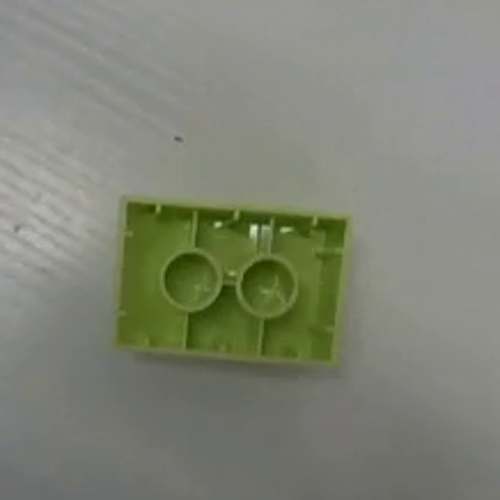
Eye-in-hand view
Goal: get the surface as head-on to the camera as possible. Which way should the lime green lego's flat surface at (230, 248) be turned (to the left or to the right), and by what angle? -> Turn it 5 degrees left
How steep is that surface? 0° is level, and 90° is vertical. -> 3 degrees
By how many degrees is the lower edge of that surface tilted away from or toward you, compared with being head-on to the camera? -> 4 degrees toward
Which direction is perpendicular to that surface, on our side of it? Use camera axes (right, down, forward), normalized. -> [0.12, -0.06, -0.99]
